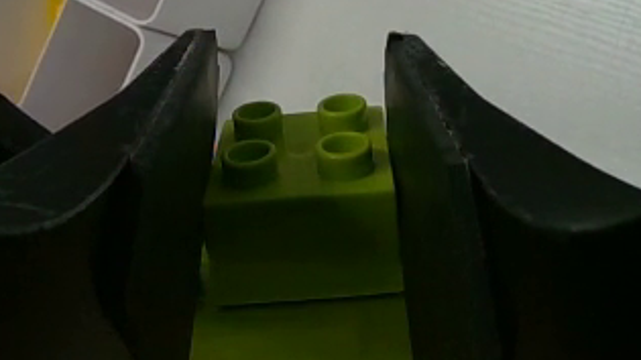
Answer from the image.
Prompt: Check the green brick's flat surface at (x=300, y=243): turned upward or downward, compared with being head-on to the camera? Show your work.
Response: Normal (right, down, forward): x=0.02, y=0.52, z=-0.86
Result: down

